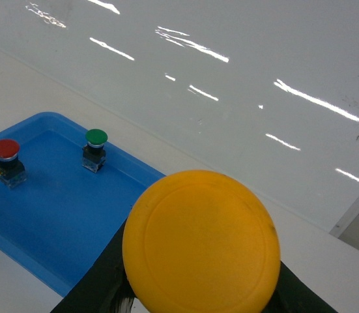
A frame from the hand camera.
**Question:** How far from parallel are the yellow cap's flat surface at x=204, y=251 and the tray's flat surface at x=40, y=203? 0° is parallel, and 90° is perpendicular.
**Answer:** 29 degrees

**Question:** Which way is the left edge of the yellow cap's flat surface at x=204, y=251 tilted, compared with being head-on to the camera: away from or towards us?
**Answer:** Towards

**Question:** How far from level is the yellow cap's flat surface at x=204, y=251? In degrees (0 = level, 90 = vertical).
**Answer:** 30 degrees

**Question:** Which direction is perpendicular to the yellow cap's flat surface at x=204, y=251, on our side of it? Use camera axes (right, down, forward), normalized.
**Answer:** (0.09, -0.39, -0.92)

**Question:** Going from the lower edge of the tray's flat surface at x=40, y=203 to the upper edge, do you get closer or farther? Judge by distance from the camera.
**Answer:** Farther

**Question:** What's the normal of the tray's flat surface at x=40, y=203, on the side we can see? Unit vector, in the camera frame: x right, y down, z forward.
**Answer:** (0.31, -0.72, -0.62)

